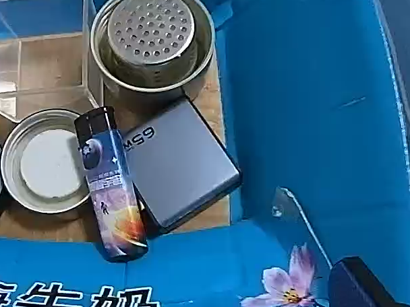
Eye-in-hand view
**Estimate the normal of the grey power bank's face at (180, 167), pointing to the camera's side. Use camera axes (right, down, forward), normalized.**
[0.05, -0.21, -0.98]

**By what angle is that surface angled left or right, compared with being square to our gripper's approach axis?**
4 deg left.

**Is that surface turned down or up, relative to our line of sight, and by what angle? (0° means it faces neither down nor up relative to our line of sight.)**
10 deg up.

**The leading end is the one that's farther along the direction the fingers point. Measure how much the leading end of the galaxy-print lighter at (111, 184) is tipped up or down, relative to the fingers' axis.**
66 deg up.

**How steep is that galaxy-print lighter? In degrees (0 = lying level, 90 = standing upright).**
6 deg.

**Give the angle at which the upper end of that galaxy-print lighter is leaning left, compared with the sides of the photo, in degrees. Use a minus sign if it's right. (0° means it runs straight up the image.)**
14

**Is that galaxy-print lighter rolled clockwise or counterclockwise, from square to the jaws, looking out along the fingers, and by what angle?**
16 deg counterclockwise.

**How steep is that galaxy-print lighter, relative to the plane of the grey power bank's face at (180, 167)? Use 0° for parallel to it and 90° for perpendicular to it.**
6 deg.

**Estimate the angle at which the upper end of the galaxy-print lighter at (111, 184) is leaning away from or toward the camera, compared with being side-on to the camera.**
4 deg away.

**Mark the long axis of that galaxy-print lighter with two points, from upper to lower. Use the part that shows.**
(93, 108) and (130, 260)

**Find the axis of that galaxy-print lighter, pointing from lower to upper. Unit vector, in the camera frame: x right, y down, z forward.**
[-0.26, -0.96, 0.08]

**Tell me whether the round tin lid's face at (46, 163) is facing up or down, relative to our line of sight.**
Up.

